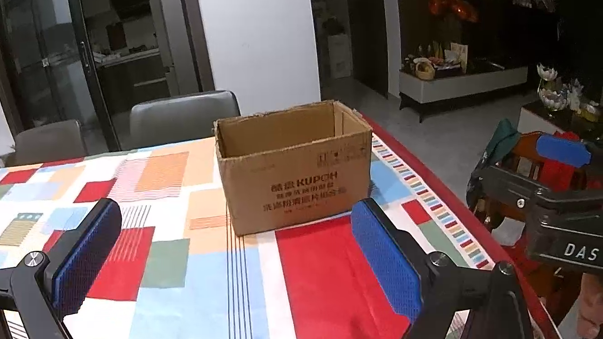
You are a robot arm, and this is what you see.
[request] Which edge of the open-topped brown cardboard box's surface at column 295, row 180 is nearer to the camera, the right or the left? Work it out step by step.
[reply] Normal (right, down, forward): x=0.28, y=0.53, z=-0.80
Result: the left edge
